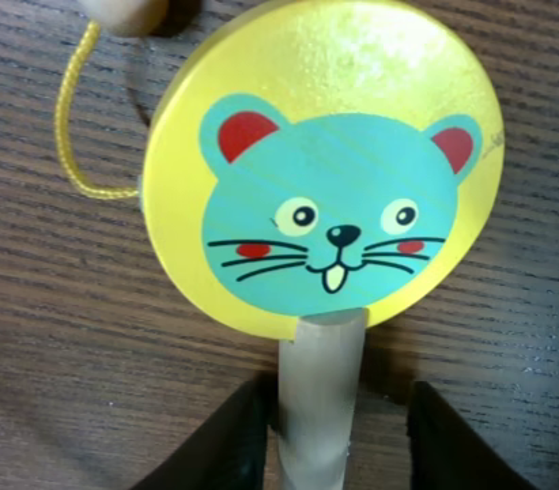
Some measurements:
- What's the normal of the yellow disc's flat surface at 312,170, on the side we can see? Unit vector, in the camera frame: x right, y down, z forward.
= x=0.15, y=0.50, z=-0.85
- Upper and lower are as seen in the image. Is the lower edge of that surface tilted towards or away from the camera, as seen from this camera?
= away
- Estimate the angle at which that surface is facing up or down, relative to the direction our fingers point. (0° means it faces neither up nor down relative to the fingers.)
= down by 5 deg
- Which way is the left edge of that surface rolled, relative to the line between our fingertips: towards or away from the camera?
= towards
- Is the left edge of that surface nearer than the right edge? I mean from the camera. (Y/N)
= Y
